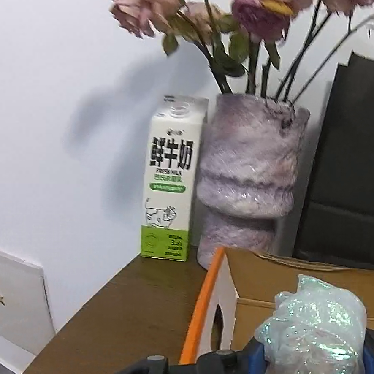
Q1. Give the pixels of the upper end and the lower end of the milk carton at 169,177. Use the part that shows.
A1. 183,96 and 163,259

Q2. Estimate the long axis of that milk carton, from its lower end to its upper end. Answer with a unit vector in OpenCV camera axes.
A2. x=0.11, y=-0.97, z=-0.20

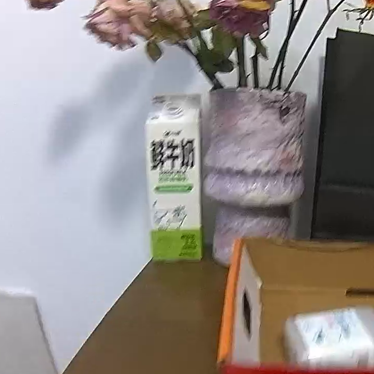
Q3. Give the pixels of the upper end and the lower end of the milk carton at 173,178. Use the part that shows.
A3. 171,95 and 179,261

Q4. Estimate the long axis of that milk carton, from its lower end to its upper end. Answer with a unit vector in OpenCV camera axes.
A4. x=-0.06, y=-0.98, z=-0.21

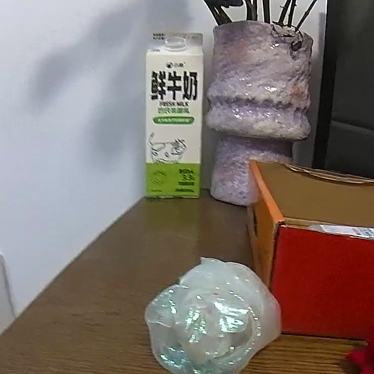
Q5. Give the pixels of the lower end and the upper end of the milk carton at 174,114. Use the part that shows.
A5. 173,197 and 175,32

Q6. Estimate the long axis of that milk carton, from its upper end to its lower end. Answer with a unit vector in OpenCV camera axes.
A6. x=-0.01, y=0.98, z=0.22

